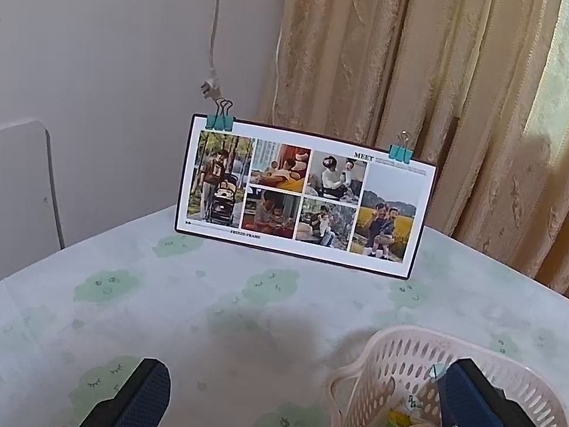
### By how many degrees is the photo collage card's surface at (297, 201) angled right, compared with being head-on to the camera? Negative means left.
-3

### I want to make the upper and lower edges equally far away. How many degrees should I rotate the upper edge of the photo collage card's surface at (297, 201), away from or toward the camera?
turn it away from the camera by 6 deg

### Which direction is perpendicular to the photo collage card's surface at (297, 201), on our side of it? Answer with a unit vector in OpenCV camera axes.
x=-0.08, y=0.13, z=-0.99

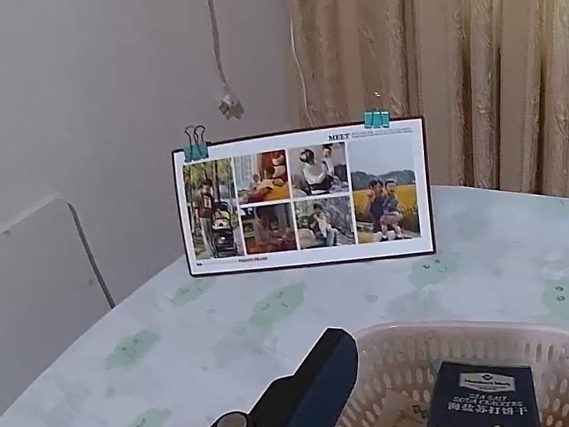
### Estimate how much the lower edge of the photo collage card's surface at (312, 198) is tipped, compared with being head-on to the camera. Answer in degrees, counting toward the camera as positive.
-6

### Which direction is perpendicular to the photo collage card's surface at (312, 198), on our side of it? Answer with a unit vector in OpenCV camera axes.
x=-0.29, y=0.14, z=-0.95

